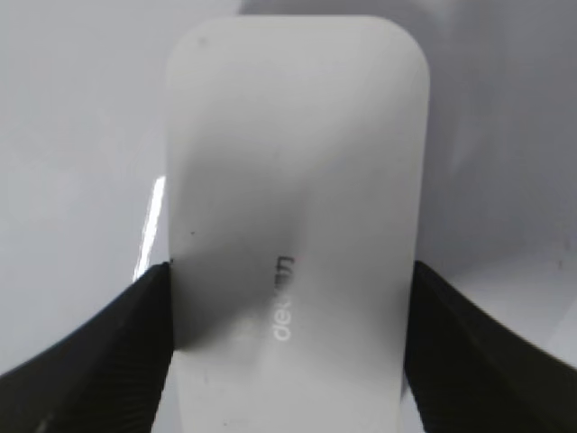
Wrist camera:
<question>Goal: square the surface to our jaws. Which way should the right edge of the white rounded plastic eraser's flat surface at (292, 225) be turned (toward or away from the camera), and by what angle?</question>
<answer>Turn it 7 deg away from the camera.</answer>
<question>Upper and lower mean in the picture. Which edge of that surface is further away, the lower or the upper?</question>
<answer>Lower.</answer>
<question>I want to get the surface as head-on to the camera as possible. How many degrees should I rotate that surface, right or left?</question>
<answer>Turn it 5 deg right.</answer>
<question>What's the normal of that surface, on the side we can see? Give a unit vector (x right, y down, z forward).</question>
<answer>x=-0.09, y=0.25, z=-0.96</answer>
